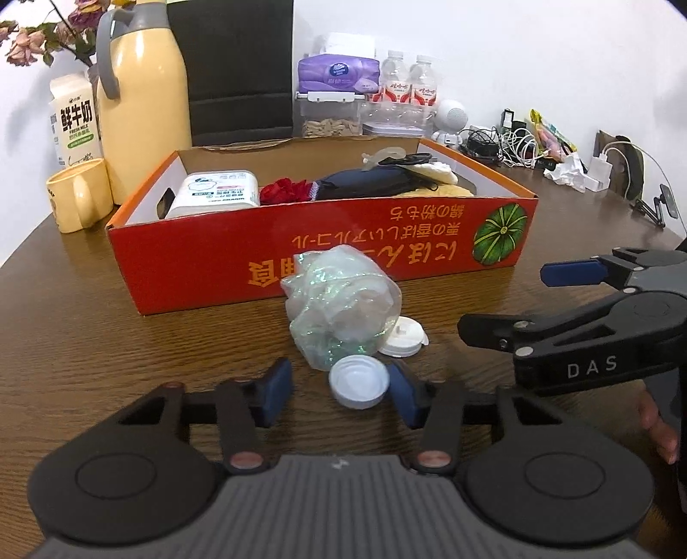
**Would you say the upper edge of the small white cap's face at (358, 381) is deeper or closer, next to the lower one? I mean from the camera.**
Deeper.

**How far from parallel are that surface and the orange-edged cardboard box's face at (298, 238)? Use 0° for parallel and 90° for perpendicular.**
84 deg.

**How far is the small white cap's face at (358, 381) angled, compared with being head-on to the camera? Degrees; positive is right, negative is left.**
5

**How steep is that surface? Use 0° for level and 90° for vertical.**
9 deg.

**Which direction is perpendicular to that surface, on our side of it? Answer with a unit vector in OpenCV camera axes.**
[0.03, -0.71, -0.70]

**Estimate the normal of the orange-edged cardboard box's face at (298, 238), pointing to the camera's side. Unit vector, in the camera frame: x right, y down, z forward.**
[0.27, 0.61, -0.75]

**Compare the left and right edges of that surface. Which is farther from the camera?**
Right.

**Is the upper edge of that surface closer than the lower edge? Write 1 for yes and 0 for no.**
1

